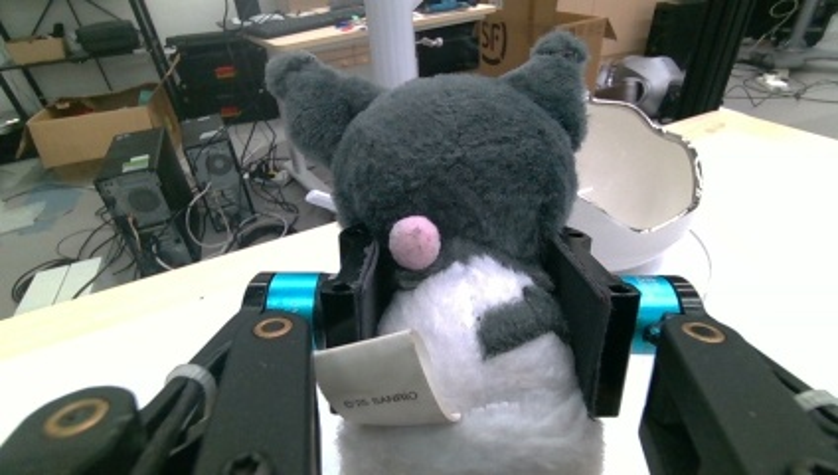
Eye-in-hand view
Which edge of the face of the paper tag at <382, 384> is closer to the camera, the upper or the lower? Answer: The upper edge.
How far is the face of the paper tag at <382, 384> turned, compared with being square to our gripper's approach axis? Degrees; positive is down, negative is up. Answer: 5
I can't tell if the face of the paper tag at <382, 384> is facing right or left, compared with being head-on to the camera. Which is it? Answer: Left.
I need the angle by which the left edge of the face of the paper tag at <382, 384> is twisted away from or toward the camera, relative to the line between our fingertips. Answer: 14° away from the camera.
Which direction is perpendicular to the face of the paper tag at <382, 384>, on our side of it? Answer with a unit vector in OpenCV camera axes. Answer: (-0.24, 0.37, -0.90)
